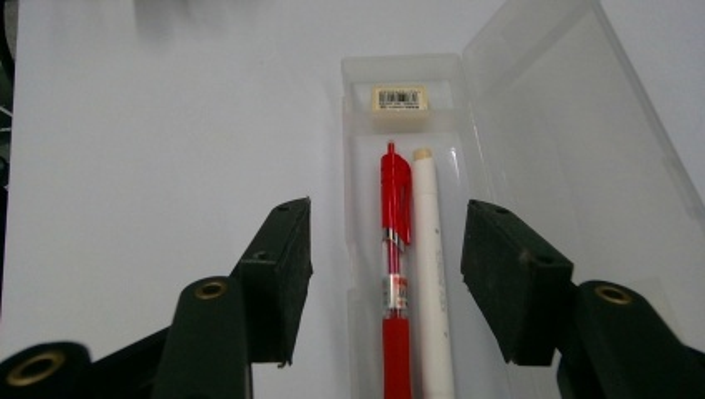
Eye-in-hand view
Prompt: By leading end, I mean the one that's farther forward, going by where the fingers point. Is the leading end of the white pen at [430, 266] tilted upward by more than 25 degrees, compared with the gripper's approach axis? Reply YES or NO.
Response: YES

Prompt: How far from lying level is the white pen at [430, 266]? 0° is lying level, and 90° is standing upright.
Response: 1 degree

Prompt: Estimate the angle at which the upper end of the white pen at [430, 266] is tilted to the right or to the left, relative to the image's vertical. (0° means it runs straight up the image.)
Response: 4 degrees left

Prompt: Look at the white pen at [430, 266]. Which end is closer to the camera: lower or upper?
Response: lower

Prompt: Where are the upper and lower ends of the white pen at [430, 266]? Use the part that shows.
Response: [421, 148] and [440, 398]

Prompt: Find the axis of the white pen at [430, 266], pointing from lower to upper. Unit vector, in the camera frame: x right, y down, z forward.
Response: (0.01, -0.91, 0.41)

